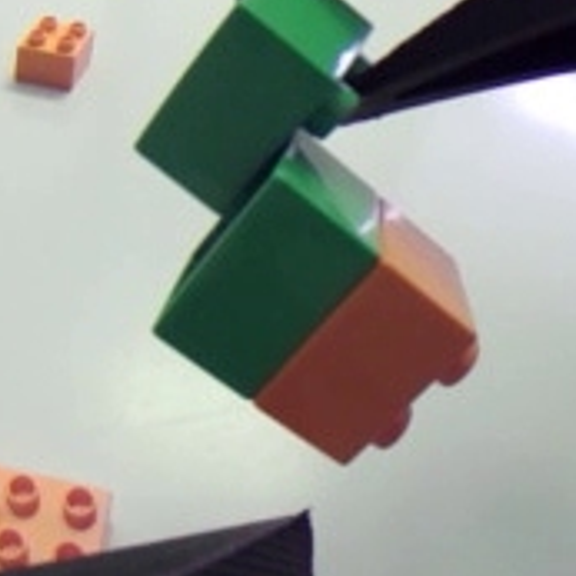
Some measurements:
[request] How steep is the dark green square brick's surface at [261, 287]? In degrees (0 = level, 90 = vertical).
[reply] 72 degrees
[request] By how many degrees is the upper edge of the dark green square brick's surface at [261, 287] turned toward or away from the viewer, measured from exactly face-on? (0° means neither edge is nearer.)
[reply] 24 degrees toward
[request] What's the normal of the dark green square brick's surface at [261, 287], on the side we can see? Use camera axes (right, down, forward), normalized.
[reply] [-0.14, 0.40, -0.91]
